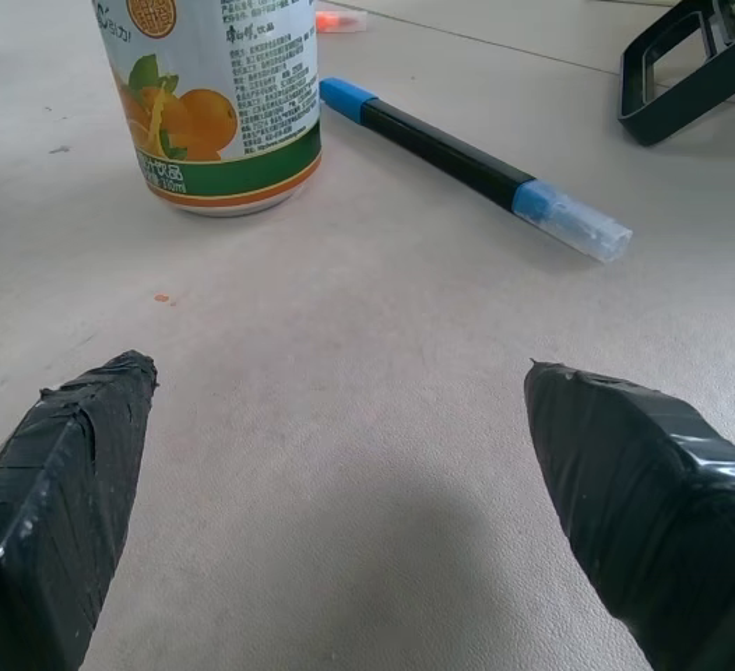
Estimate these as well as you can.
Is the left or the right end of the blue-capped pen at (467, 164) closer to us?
right
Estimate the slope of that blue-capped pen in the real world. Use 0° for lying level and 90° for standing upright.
1 degree
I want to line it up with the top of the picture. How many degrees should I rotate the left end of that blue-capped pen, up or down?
turn it down by 29 degrees
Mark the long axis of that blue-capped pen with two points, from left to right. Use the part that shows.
(321, 83) and (623, 252)
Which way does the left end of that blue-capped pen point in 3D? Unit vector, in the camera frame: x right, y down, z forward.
(-0.60, -0.59, 0.53)
